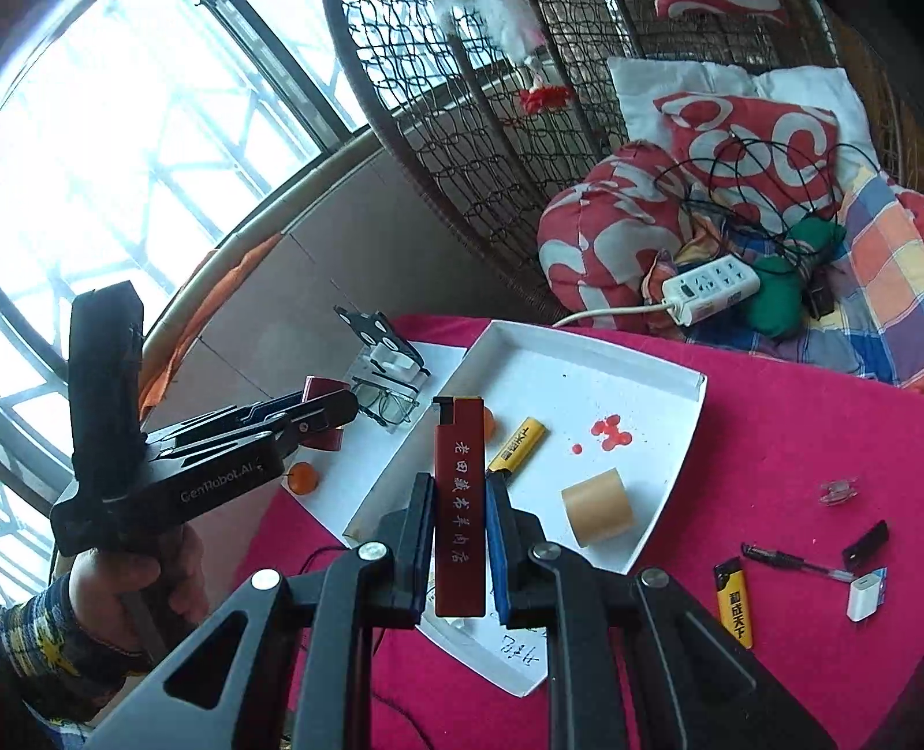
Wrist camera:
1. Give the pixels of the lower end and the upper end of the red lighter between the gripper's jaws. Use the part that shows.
[459, 617] and [463, 397]
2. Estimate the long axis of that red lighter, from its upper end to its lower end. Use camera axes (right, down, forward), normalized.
[-0.01, 0.90, -0.43]
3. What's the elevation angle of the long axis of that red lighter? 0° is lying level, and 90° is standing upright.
11 deg
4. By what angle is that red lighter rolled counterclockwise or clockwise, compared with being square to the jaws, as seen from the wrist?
clockwise by 1 deg
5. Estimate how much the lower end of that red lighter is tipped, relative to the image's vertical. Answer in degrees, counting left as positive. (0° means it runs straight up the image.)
1
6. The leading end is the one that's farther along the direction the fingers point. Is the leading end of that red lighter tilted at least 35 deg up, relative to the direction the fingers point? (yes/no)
yes
